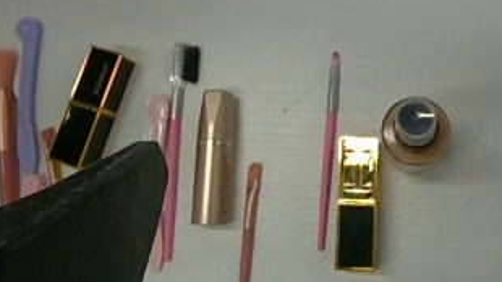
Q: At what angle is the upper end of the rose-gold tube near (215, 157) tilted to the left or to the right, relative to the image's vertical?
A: right by 4 degrees
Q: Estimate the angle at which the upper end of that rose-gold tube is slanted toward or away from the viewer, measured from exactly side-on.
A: away by 5 degrees
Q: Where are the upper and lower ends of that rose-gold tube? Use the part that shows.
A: (220, 91) and (210, 226)
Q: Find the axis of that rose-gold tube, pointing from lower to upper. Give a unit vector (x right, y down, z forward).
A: [0.05, -0.99, 0.12]
